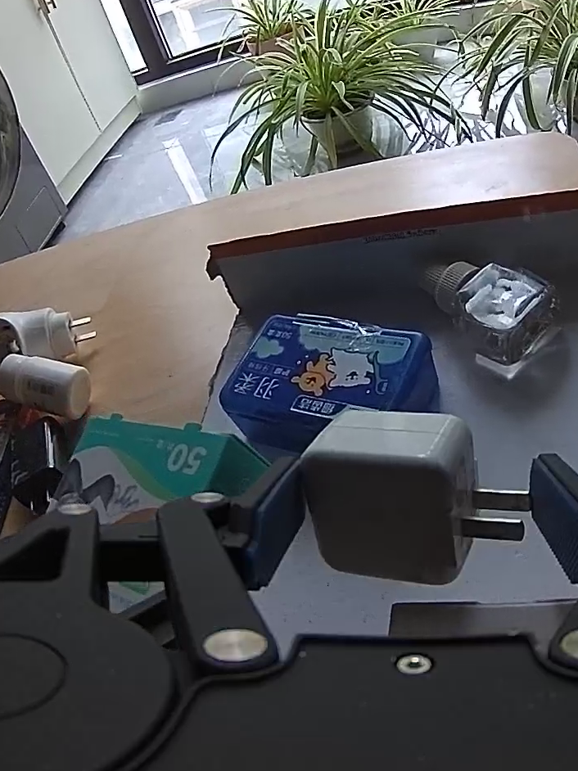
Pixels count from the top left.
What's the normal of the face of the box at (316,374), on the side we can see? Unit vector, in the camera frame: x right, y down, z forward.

(-0.37, -0.61, -0.70)

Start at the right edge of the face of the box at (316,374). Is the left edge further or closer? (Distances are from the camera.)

Further.

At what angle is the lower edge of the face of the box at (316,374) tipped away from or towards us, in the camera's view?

Towards by 42 deg.

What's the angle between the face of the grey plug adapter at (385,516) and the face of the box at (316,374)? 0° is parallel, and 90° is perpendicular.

64 deg.

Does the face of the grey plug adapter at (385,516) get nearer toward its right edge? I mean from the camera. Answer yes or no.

Yes.

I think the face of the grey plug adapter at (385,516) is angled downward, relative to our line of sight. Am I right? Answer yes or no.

Yes.

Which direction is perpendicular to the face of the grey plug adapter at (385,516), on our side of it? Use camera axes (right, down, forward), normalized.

(-0.43, 0.44, -0.79)

